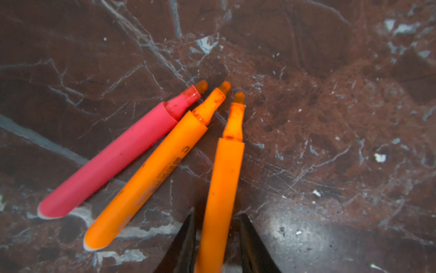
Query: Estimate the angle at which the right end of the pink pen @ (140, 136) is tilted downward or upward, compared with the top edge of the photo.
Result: Upward by 39°
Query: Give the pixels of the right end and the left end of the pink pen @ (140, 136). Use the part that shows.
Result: (207, 83) and (40, 217)
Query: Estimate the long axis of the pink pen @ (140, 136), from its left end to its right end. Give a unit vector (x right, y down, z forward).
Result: [0.81, -0.58, -0.06]
